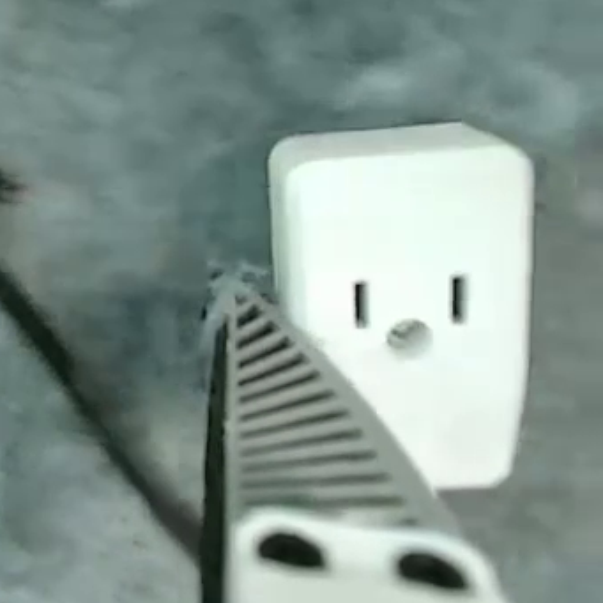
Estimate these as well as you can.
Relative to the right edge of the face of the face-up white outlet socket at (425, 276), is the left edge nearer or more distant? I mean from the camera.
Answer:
Nearer
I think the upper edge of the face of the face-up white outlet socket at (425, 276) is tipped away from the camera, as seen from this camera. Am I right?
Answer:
No
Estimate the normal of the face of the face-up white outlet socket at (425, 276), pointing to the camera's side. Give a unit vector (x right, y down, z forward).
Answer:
(0.16, 0.35, -0.92)
